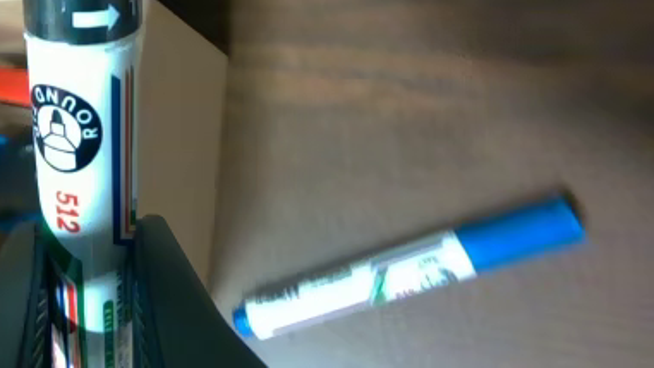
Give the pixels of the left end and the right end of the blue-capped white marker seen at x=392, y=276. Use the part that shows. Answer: x=234, y=325 and x=579, y=217
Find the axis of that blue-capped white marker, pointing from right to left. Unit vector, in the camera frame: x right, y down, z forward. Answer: (-0.91, 0.40, 0.14)
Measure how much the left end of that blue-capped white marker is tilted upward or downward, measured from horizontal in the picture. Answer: Downward by 17°
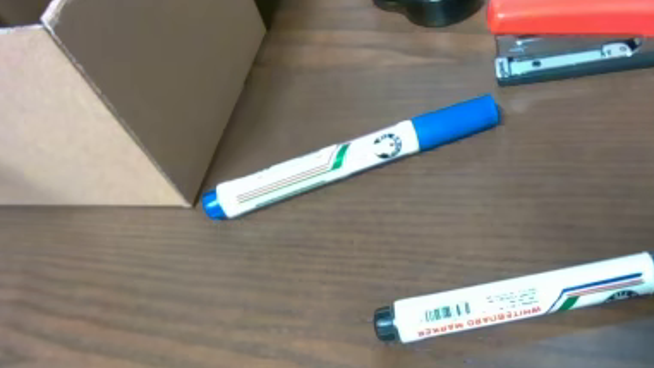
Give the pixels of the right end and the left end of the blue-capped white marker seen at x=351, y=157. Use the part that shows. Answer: x=498, y=107 and x=204, y=209
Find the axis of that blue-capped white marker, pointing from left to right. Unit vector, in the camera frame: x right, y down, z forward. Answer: (0.94, -0.33, -0.07)
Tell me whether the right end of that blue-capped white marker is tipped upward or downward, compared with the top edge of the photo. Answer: Upward
